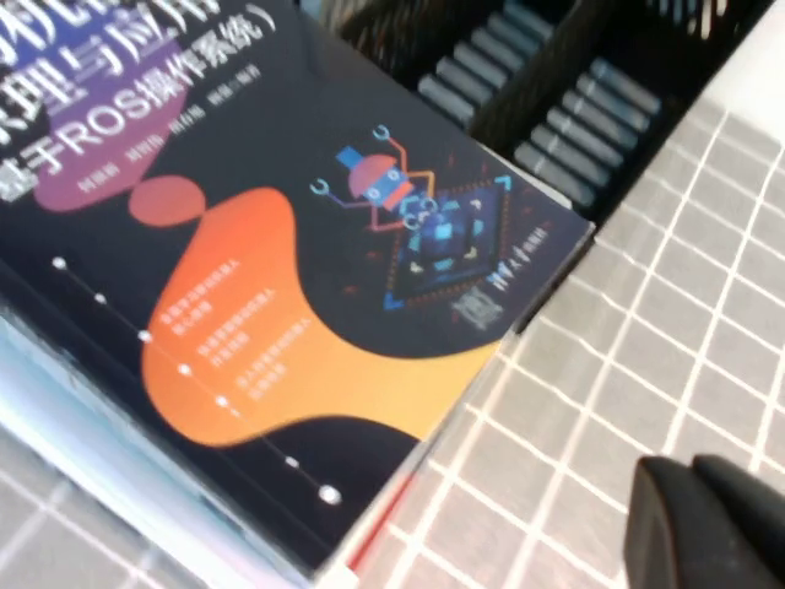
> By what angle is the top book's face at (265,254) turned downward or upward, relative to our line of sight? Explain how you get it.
Normal (right, down, forward): (0.23, -0.48, -0.85)
Result: up by 32 degrees
